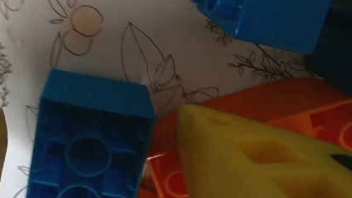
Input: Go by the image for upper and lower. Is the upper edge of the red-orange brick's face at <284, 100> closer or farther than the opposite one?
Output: Farther
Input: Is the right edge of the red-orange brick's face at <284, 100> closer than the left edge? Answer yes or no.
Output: Yes
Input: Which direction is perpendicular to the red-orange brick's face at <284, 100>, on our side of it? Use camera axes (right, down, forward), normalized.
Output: (-0.22, -0.83, -0.51)
